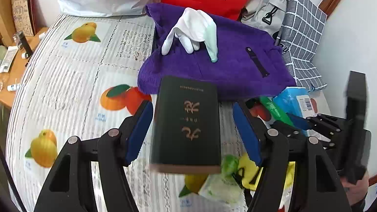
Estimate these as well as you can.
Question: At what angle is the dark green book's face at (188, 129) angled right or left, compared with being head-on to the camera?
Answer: Right by 16°

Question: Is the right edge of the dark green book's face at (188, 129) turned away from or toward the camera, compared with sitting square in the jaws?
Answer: Away

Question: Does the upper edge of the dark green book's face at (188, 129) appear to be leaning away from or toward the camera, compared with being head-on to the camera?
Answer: Away

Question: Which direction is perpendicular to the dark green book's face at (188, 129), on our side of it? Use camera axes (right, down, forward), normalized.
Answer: [0.26, -0.36, -0.89]

